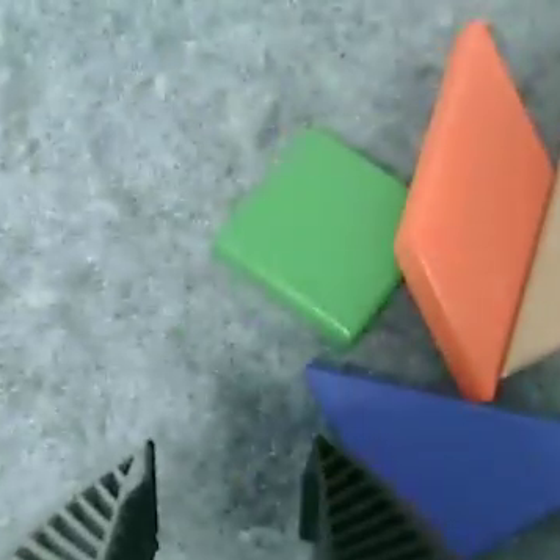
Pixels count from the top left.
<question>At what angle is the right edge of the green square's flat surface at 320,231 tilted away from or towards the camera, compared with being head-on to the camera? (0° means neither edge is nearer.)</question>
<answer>1 degree towards the camera</answer>
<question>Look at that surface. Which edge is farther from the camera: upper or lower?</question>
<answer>the upper edge</answer>
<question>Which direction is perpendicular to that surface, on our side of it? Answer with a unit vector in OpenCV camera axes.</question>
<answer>x=-0.06, y=-0.31, z=-0.95</answer>
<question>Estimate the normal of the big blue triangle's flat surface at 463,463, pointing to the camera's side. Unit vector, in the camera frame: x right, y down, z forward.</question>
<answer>x=-0.16, y=-0.26, z=-0.95</answer>
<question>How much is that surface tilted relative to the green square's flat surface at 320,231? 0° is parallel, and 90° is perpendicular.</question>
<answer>6 degrees</answer>
